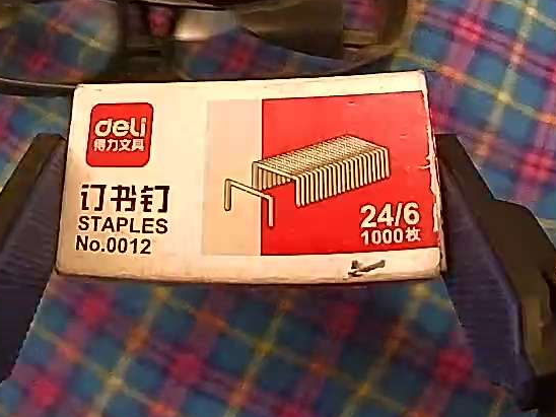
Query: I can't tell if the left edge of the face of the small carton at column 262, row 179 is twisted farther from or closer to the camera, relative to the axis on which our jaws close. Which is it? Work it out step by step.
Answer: Normal (right, down, forward): (-0.12, -0.18, -0.98)
Line between the fingertips: (1.00, -0.01, 0.05)
Result: Farther from the camera.
